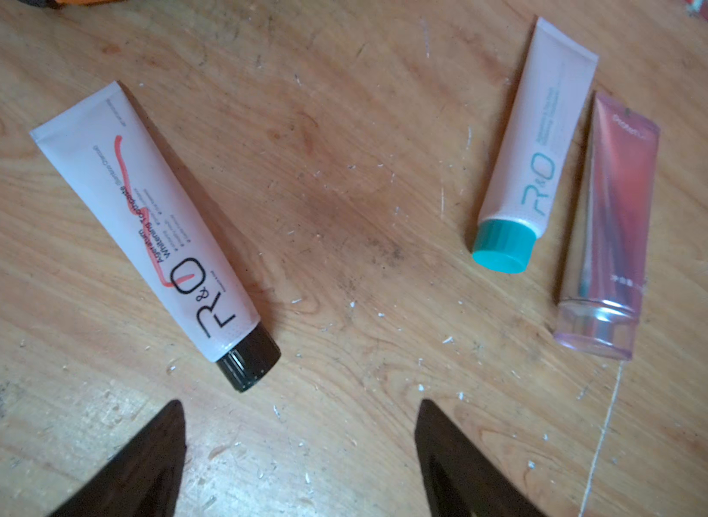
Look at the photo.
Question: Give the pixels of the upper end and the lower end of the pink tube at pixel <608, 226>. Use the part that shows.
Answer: <622, 86> and <595, 354>

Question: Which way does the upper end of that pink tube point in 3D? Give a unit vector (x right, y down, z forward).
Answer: x=0.33, y=-0.88, z=0.33

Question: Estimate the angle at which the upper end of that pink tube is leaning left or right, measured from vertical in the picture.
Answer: 6° right

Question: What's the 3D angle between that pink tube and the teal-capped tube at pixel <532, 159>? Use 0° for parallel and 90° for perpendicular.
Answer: 4°

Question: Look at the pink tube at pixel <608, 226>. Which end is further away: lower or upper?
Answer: upper

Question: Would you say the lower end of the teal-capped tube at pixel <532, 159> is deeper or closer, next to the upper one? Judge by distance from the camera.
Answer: closer

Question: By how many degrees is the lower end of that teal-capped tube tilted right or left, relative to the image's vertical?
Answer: 17° left

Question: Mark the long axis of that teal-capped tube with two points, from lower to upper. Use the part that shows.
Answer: <497, 271> and <576, 13>

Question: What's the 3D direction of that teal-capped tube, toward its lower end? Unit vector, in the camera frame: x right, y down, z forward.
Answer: x=-0.40, y=0.86, z=-0.31

